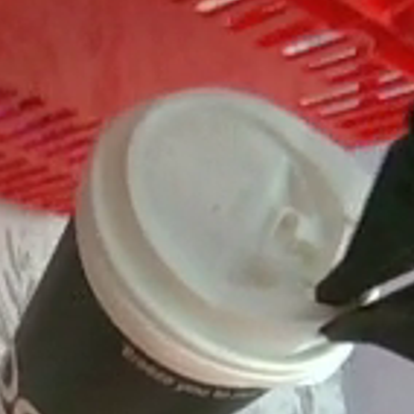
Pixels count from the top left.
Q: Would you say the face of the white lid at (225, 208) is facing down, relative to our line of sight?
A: No
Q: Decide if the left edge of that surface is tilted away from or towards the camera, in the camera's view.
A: Towards
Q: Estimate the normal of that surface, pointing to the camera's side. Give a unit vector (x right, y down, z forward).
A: x=0.48, y=-0.54, z=-0.69
